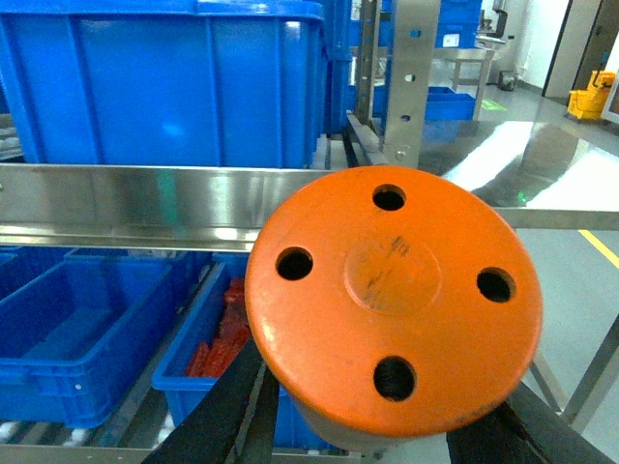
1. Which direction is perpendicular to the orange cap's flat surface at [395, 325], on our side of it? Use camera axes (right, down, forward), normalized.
[-0.06, -0.18, -0.98]
